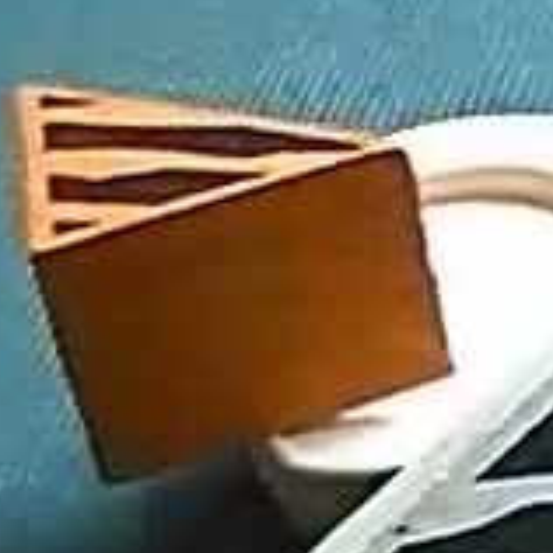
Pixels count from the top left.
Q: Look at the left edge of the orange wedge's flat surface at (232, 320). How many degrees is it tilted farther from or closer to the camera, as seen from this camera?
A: closer to the camera by 6°
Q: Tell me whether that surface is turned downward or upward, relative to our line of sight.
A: downward
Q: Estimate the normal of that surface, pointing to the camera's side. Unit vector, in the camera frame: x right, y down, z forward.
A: (0.11, 0.46, -0.88)
